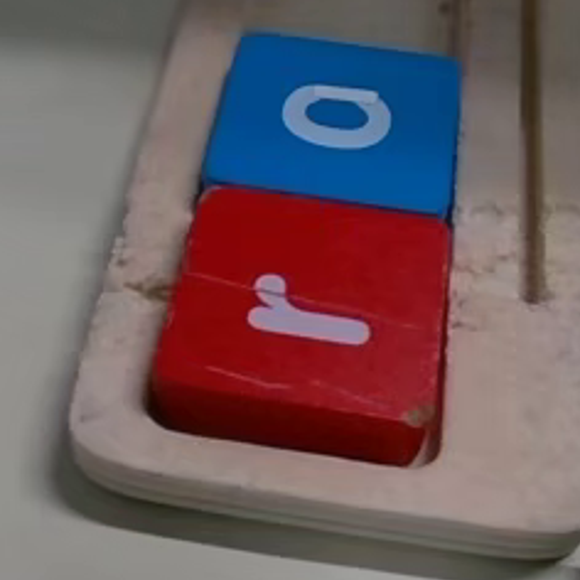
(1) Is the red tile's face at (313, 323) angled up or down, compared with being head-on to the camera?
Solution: Up
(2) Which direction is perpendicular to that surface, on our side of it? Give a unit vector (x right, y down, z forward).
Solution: x=0.12, y=-0.65, z=-0.75
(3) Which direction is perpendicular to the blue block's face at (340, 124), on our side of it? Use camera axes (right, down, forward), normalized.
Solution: x=0.10, y=-0.66, z=-0.75
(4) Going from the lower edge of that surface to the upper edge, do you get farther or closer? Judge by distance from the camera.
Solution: Farther
